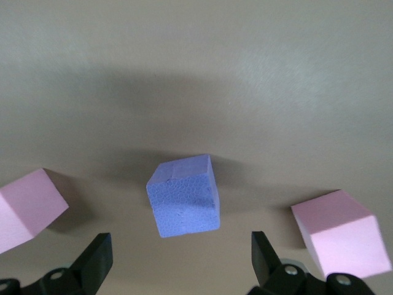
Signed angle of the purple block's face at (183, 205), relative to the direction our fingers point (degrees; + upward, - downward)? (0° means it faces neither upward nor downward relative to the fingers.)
-7
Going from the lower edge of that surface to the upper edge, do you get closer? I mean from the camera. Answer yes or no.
Yes.
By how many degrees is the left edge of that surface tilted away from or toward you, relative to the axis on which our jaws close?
Away by 4 degrees.
